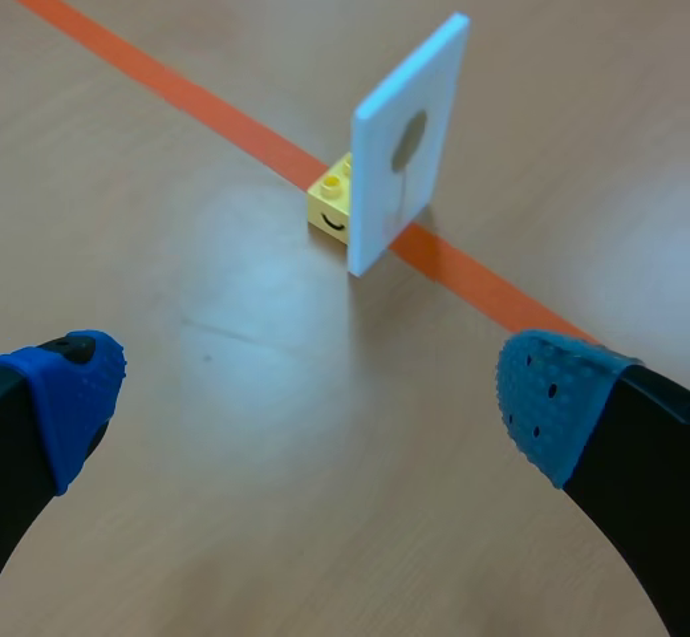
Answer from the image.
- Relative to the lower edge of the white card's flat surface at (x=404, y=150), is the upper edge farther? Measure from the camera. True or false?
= false
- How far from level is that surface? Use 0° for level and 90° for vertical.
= 86 degrees
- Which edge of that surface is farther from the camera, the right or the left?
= the right edge
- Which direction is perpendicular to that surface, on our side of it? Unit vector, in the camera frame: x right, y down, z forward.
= (0.79, 0.54, -0.30)
